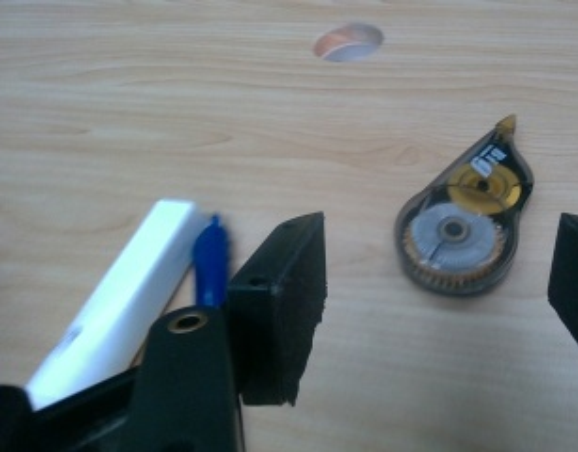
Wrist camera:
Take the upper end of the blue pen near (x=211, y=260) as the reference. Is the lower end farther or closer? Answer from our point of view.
closer
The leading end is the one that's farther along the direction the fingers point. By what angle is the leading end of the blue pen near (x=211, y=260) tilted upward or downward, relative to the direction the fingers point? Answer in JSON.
{"direction": "up", "degrees": 38}
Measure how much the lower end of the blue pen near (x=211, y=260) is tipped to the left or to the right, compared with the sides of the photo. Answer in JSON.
{"direction": "left", "degrees": 3}
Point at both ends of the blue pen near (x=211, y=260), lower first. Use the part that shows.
(x=209, y=306) and (x=213, y=215)
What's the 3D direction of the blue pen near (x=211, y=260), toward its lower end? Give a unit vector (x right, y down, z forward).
(0.06, 0.81, -0.58)
